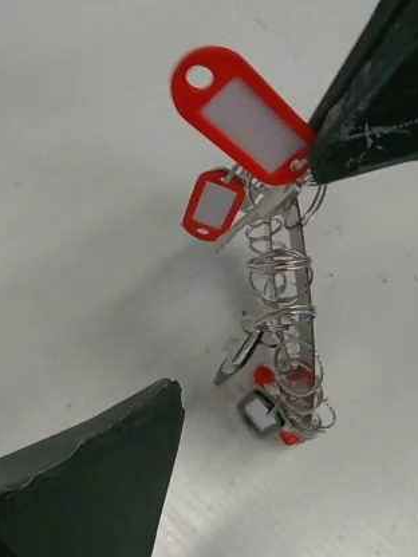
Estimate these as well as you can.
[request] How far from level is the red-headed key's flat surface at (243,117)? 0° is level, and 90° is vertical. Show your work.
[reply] Normal (right, down, forward): x=0.12, y=0.70, z=-0.70
Up: x=0.24, y=-0.48, z=-0.84
Result: 74°
